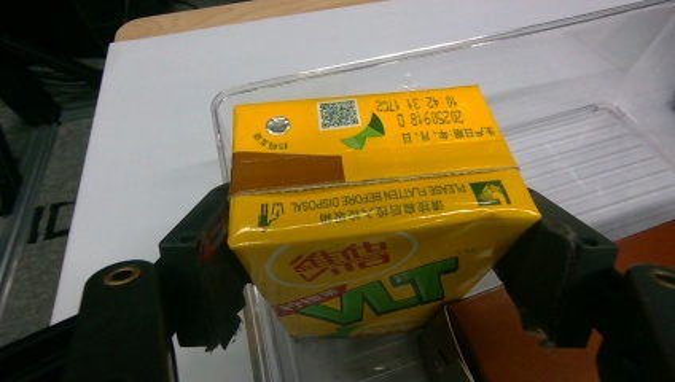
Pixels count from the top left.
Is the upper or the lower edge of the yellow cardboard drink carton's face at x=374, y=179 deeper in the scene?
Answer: The upper edge
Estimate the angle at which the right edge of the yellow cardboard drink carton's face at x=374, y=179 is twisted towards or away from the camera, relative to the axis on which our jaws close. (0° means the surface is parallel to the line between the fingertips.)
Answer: 2° towards the camera
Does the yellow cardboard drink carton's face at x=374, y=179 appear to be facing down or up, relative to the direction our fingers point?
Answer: Up
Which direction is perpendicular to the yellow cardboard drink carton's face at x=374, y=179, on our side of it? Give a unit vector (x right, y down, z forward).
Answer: x=-0.04, y=-0.46, z=-0.89
